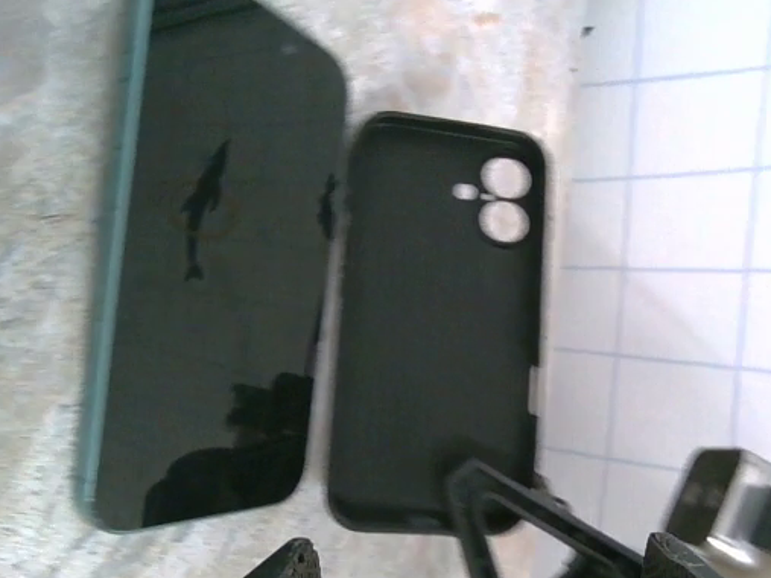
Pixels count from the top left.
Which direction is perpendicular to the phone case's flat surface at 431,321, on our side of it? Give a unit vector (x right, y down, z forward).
[0.08, -0.22, -0.97]
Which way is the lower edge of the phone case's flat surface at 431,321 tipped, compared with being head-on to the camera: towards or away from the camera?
towards
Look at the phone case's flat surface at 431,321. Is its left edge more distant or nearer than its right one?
nearer
